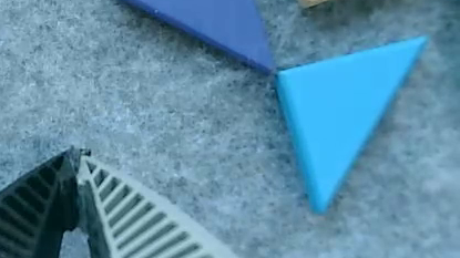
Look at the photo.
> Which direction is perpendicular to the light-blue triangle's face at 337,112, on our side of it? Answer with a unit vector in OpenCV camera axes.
(0.08, -0.01, -1.00)
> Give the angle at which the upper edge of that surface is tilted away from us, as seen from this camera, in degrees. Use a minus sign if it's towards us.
2
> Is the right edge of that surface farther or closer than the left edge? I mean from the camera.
farther
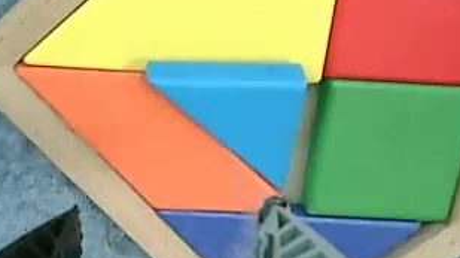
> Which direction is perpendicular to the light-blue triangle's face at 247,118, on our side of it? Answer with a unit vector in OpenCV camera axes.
(0.11, 0.54, -0.83)
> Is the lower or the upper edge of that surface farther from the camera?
lower
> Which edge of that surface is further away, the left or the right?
right
